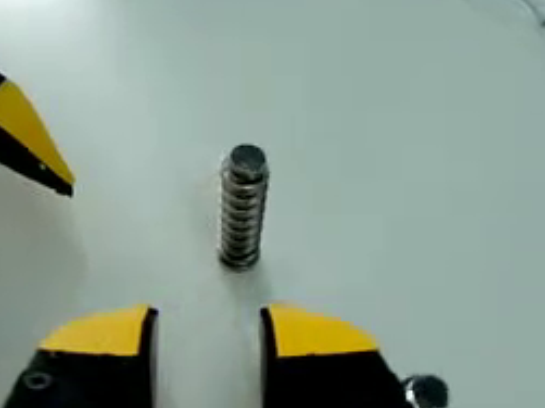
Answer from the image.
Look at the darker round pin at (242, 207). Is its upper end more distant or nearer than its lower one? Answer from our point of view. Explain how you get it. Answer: Ends: upper (247, 143); lower (237, 270)
Axis, lower to upper (right, down, forward): (0.09, -0.62, -0.78)
Result: Nearer
